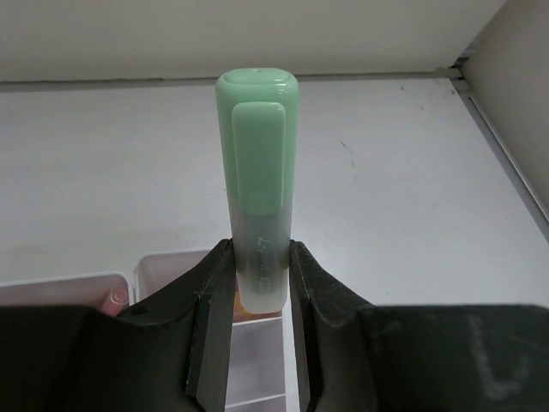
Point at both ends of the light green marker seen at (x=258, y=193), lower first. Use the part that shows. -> (x=262, y=313) and (x=255, y=68)
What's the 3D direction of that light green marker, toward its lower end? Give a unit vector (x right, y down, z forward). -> [-0.01, 0.73, 0.68]
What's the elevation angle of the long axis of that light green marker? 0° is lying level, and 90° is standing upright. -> 66°
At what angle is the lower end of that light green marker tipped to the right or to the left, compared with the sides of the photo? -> 1° right
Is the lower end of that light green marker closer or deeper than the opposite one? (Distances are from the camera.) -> deeper
